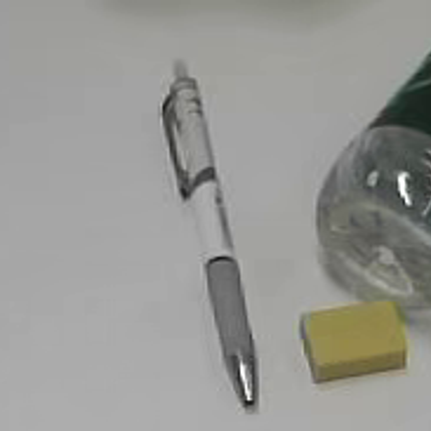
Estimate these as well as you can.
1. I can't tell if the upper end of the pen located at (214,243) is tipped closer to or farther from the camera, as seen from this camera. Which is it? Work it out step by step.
Ends: upper (171,63); lower (253,409)
Axis, lower to upper (right, down, forward): x=-0.17, y=-0.74, z=0.65
Result: Farther
